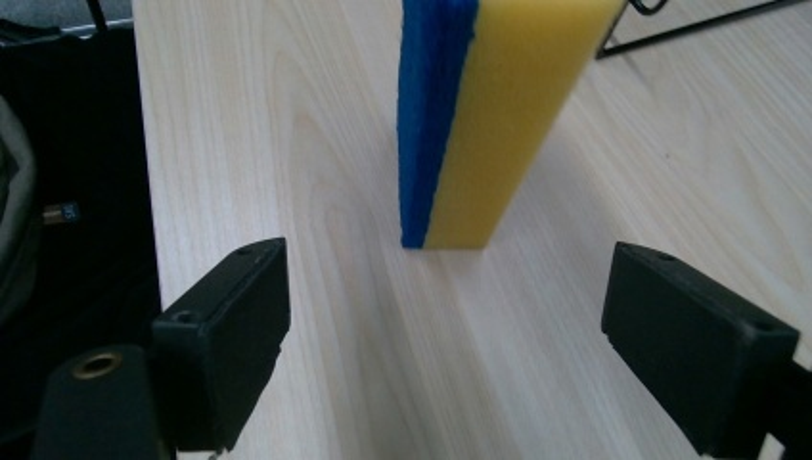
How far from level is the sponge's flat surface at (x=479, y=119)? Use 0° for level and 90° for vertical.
89°

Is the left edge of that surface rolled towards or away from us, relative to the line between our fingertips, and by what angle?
1° towards

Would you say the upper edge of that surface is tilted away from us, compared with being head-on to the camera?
no

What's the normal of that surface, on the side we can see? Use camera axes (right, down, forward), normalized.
[0.02, 0.90, -0.43]

